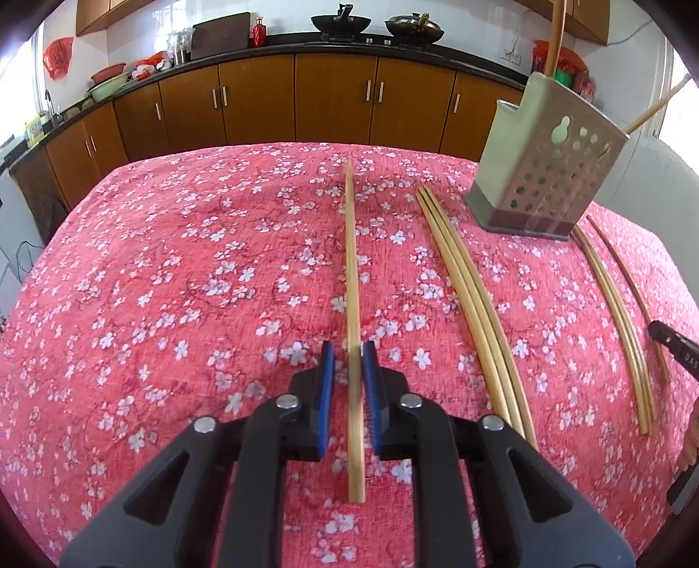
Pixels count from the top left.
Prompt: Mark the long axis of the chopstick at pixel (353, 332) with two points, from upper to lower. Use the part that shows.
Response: (348, 159) and (357, 503)

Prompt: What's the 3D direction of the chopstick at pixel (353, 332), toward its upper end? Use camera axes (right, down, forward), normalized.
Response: x=-0.02, y=-0.78, z=0.62

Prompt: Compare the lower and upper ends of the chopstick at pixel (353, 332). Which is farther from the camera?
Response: The upper end

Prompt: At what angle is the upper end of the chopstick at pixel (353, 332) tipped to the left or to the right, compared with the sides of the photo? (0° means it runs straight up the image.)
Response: 1 degree to the left

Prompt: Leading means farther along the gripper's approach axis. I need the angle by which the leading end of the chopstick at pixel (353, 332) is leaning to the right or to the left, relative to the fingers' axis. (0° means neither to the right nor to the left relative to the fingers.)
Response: 1 degree to the left

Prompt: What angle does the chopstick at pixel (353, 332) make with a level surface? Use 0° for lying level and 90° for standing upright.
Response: 0 degrees

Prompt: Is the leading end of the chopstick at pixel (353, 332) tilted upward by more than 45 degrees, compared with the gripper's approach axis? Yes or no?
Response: No

